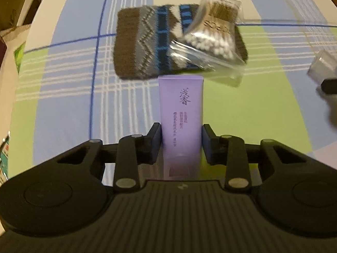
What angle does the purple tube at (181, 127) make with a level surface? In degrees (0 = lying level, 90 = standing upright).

28 degrees

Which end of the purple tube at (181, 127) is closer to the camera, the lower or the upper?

upper

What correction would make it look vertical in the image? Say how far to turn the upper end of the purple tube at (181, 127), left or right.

0 degrees

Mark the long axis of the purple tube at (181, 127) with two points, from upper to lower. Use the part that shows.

(181, 74) and (181, 180)

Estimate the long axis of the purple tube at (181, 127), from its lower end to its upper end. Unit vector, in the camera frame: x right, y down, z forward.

(-0.01, -0.97, -0.25)

